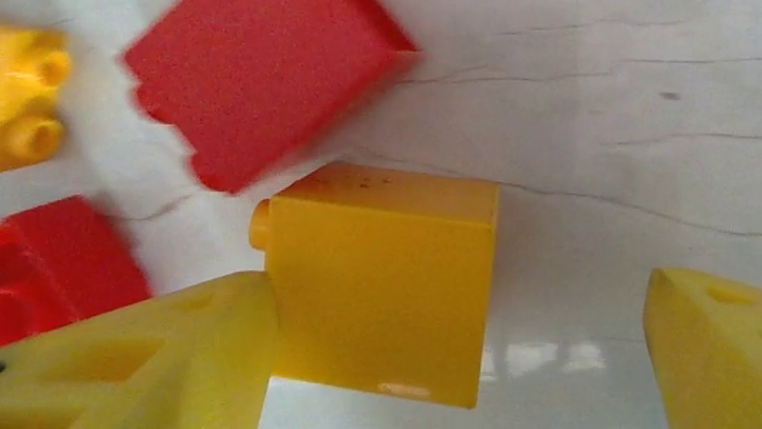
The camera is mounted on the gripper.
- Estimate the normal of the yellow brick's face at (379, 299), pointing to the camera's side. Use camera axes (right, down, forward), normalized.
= x=-0.20, y=0.28, z=-0.94
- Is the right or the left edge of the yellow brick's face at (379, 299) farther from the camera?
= left
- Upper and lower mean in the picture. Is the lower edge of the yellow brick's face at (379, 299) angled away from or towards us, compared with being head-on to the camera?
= away
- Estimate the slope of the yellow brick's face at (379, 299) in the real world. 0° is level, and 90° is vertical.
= 1°
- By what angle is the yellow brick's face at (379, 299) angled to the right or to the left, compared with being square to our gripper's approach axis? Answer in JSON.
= {"direction": "left", "degrees": 4}
